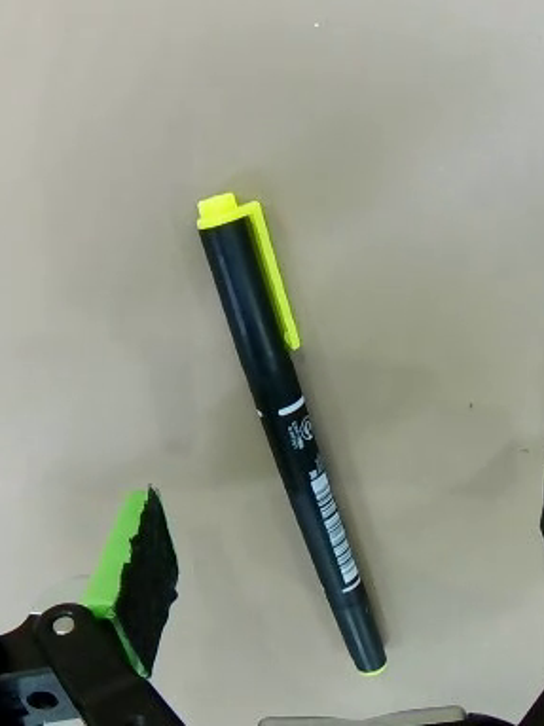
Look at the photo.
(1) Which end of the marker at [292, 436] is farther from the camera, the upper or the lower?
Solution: Lower.
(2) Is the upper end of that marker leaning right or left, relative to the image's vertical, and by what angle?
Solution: 17° left.
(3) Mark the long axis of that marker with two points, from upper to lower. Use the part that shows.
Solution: [221, 195] and [370, 675]
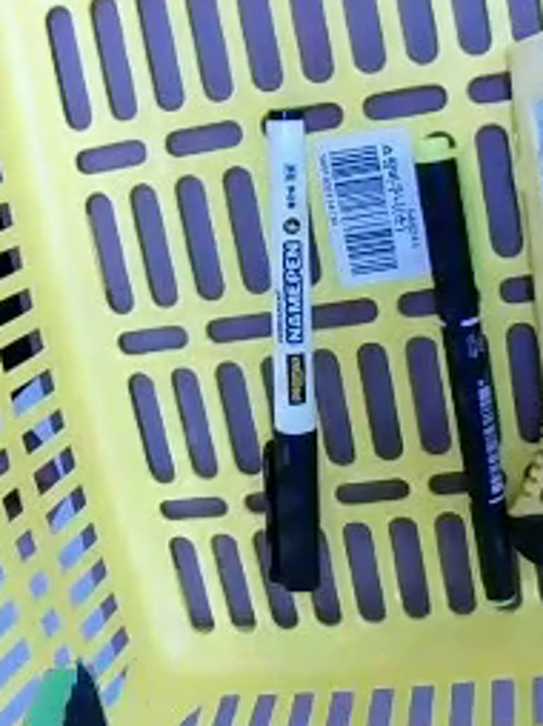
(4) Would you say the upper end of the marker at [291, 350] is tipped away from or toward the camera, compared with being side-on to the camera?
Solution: Toward.
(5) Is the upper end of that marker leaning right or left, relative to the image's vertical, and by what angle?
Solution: 1° left.
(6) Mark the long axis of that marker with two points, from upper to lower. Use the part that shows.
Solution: [287, 110] and [296, 590]
